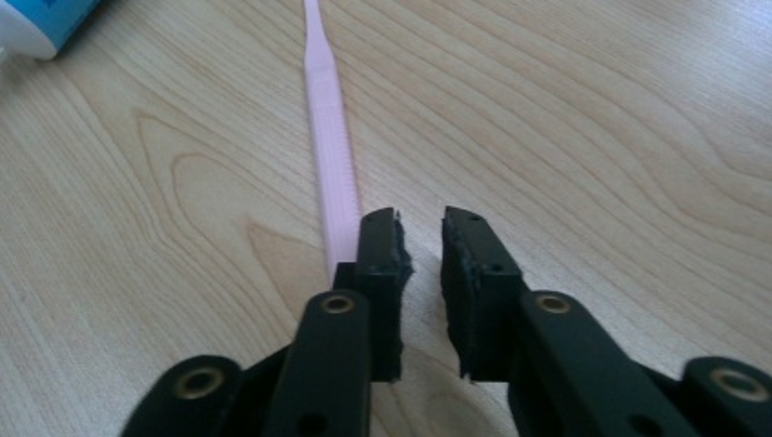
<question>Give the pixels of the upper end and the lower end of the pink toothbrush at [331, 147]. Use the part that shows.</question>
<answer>[311, 0] and [349, 277]</answer>
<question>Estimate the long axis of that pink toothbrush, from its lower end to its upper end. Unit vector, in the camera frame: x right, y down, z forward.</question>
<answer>[-0.17, -0.90, 0.40]</answer>
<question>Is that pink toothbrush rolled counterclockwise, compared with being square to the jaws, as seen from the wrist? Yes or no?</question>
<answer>yes</answer>
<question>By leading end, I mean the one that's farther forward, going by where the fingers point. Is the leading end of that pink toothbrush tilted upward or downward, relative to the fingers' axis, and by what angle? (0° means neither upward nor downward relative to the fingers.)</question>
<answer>48 degrees upward</answer>
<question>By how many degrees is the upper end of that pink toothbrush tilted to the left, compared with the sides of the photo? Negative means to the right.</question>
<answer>8</answer>
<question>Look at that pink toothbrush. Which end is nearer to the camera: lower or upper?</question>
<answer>the lower end</answer>
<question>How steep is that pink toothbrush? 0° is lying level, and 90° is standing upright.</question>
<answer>0 degrees</answer>
